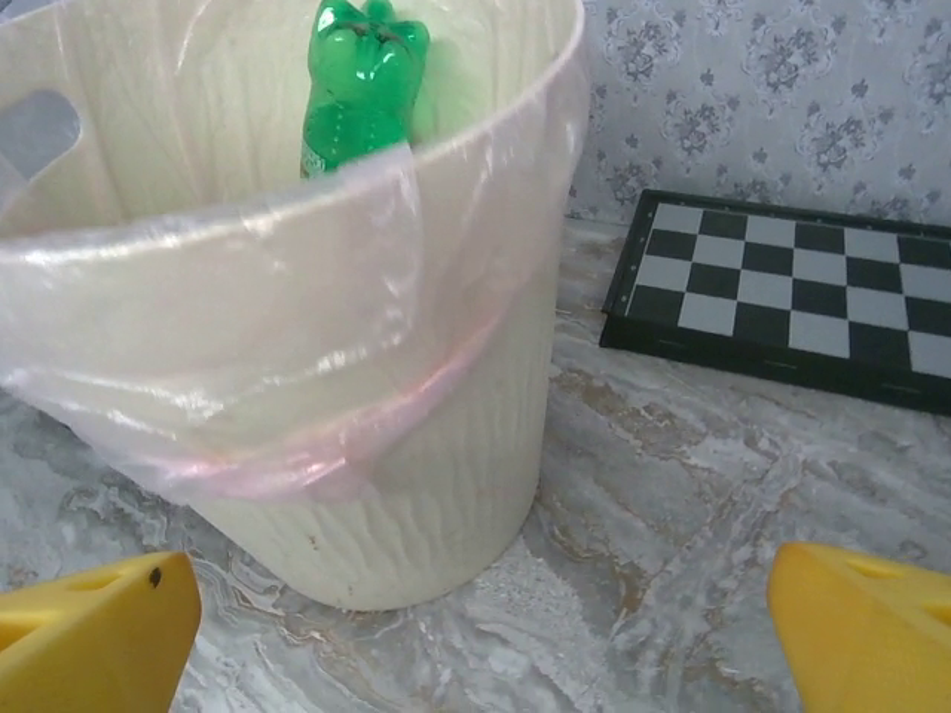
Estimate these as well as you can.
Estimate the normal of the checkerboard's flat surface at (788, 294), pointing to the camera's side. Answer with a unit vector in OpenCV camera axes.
(-0.10, -0.66, -0.75)
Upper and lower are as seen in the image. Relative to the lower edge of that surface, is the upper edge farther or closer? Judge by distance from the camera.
Farther
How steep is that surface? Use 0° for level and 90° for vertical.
0 deg
